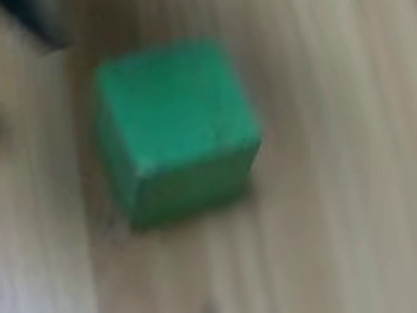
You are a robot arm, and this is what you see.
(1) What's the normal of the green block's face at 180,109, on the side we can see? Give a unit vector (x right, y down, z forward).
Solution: x=0.13, y=-0.53, z=-0.84
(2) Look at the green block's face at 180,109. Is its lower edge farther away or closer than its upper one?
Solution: Closer
